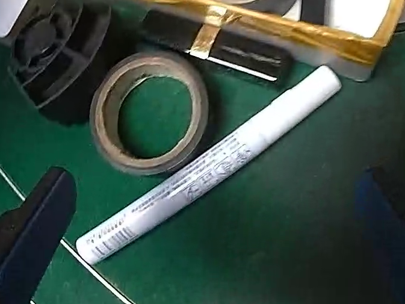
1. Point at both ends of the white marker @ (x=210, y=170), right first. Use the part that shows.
(x=335, y=73) and (x=80, y=257)
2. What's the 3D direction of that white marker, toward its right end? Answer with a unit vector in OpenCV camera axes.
x=0.80, y=-0.59, z=-0.08
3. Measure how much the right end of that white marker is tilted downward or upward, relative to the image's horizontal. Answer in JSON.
{"direction": "up", "degrees": 36}
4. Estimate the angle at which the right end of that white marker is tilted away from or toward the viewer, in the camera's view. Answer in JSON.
{"direction": "toward", "degrees": 7}
